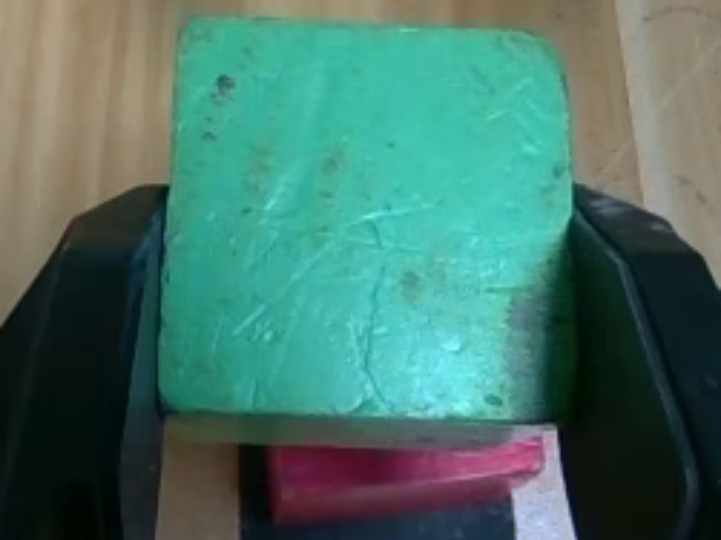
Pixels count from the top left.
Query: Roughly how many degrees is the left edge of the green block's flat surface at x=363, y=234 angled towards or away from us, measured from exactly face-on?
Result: Towards us by 5 deg.
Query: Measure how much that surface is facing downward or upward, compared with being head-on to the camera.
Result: Upward by 14 deg.
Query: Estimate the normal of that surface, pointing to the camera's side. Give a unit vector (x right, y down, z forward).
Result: (0.09, -0.21, -0.97)
